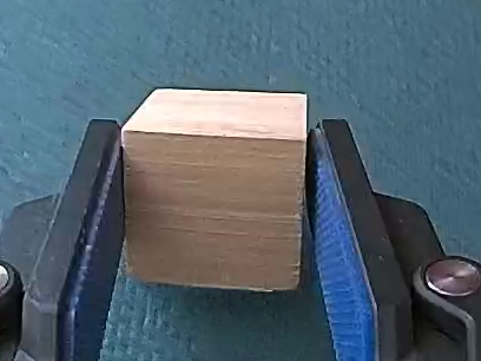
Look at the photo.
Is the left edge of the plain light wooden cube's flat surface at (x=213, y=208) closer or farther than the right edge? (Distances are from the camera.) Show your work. Normal (right, down, forward): [-0.09, 0.46, -0.88]
Result: farther
